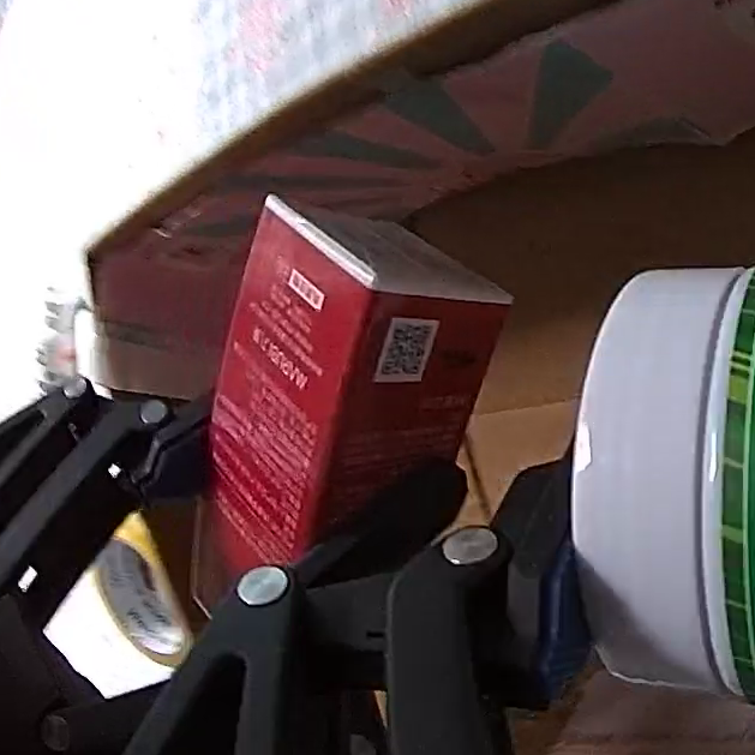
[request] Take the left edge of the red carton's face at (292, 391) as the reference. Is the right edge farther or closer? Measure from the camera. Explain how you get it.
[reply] Normal (right, down, forward): (-0.70, 0.04, -0.71)
Result: Closer
